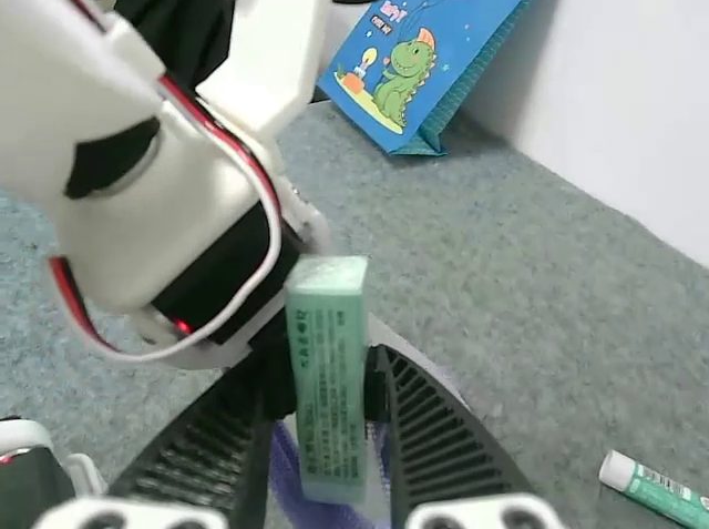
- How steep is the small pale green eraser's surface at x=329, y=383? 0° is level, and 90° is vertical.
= 73 degrees
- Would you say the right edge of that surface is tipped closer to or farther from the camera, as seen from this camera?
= closer to the camera
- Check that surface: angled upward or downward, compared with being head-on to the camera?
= downward
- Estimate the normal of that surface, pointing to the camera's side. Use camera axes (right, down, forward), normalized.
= x=-0.19, y=0.42, z=-0.88
